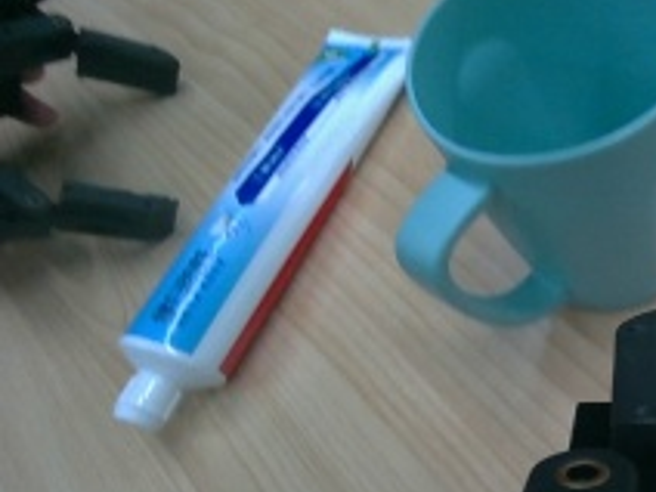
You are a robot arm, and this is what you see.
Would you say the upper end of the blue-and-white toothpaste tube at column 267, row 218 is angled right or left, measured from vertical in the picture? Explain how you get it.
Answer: Ends: upper column 386, row 26; lower column 140, row 426
Result: Right.
